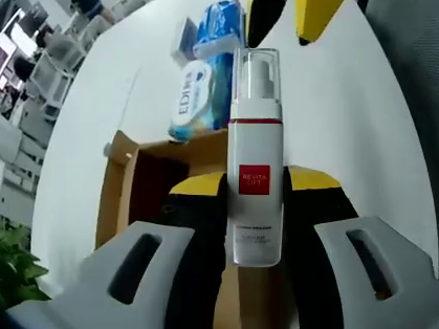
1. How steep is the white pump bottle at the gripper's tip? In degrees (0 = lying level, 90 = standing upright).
13 deg
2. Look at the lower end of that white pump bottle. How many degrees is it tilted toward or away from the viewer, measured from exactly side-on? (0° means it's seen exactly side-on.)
3 deg toward the viewer
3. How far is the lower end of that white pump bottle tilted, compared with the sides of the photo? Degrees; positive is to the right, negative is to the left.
-1
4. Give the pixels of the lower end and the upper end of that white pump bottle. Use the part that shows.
253,266 and 255,49
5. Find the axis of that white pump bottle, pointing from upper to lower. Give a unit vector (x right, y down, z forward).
(-0.04, 1.00, -0.01)
